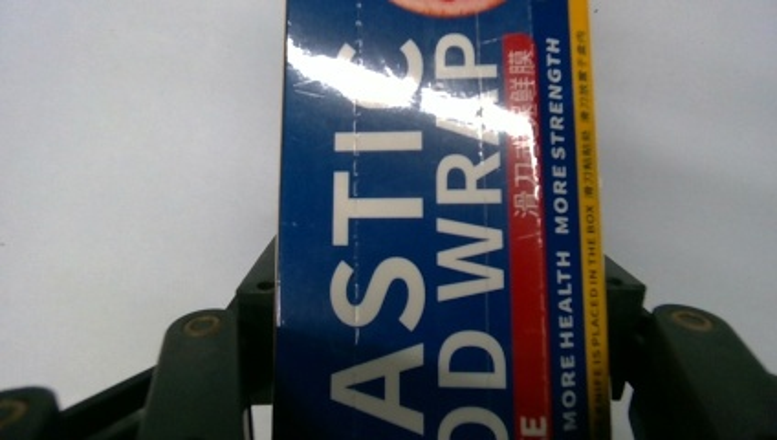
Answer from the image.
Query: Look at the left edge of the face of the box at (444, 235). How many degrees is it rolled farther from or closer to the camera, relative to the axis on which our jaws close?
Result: 6° farther from the camera
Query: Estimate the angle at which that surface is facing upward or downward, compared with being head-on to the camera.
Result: 3° upward
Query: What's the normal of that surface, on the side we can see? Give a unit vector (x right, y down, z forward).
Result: (-0.09, -0.09, -0.99)
